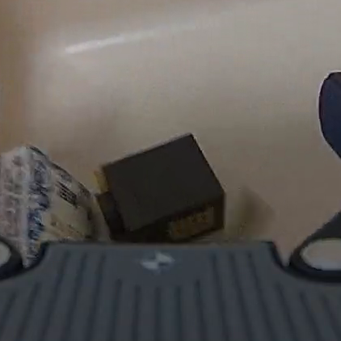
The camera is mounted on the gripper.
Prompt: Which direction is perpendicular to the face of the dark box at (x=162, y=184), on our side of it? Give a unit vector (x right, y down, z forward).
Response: x=-0.06, y=-0.48, z=-0.88

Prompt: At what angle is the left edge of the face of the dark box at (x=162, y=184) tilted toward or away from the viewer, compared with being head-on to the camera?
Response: 5° away from the viewer

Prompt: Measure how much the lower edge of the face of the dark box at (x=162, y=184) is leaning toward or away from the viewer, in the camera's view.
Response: 27° toward the viewer

